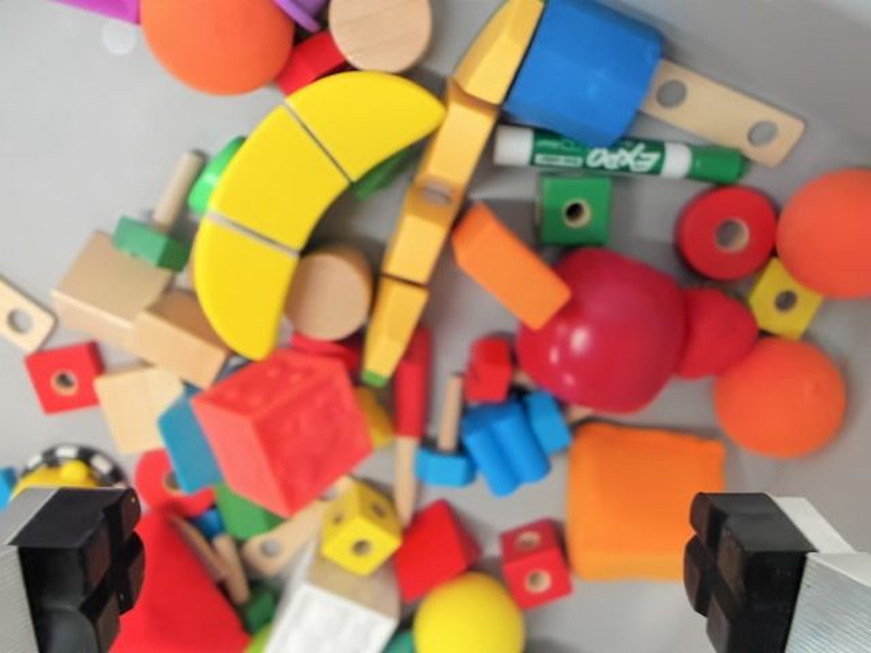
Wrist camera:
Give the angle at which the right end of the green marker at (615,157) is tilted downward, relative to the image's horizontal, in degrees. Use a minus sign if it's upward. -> 5
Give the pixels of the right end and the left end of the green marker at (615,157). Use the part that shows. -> (746,168) and (495,147)
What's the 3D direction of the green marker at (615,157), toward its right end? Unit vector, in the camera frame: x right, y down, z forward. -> x=1.00, y=0.08, z=0.02
